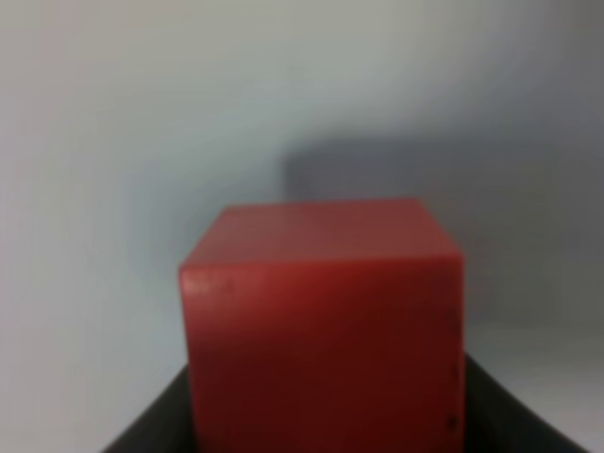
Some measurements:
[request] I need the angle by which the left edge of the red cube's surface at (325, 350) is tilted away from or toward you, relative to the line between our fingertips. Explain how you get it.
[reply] Normal (right, down, forward): (-0.02, 0.28, -0.96)
Line between the fingertips: (1.00, 0.01, 0.03)
Result: 3 deg away
